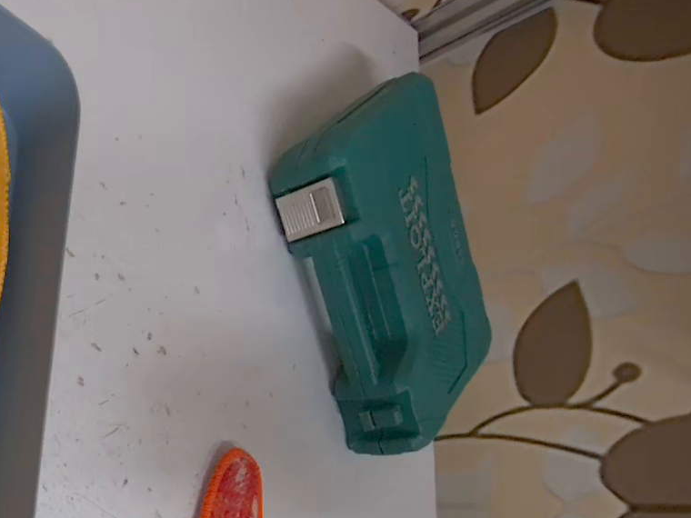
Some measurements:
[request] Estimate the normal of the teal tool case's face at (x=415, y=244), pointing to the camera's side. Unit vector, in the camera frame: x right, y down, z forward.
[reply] (0.89, -0.19, -0.42)
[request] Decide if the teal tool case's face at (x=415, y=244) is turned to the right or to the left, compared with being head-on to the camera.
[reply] Right.
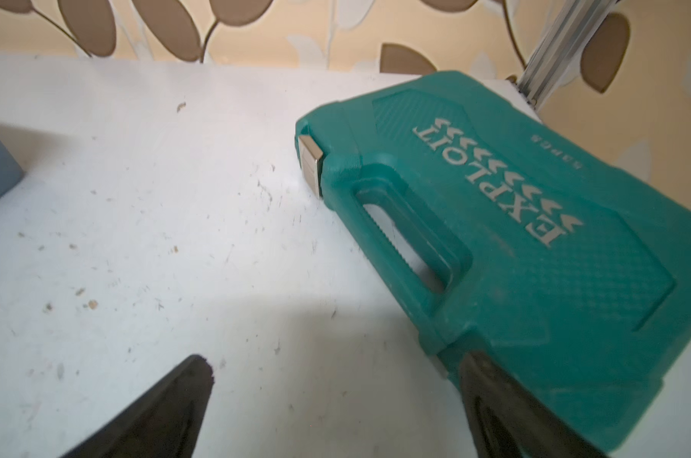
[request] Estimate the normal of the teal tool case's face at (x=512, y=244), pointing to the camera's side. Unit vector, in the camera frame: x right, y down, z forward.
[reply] (0.08, -0.58, -0.81)
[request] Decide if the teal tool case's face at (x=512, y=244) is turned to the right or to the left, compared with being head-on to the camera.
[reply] Right.
